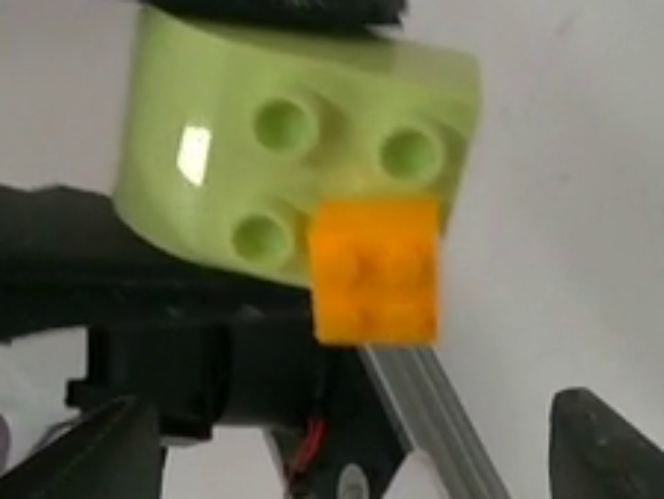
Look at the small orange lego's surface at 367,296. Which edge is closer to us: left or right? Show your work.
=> Normal (right, down, forward): (-0.22, 0.31, -0.93)
Result: right
